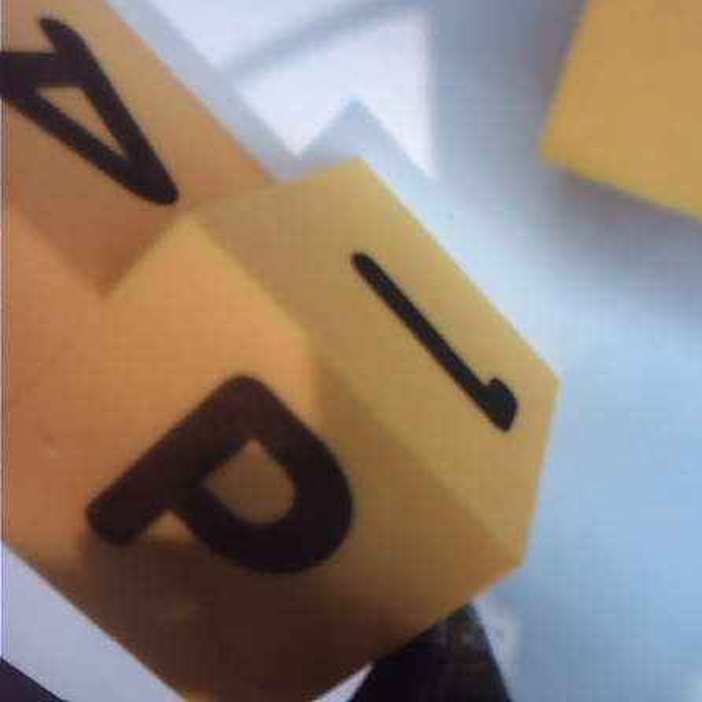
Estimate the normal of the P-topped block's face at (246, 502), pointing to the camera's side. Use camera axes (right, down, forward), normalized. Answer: (-0.29, 0.33, -0.90)
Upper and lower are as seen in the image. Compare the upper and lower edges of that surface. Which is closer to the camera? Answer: Upper
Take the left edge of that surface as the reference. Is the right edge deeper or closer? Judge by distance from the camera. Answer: Closer
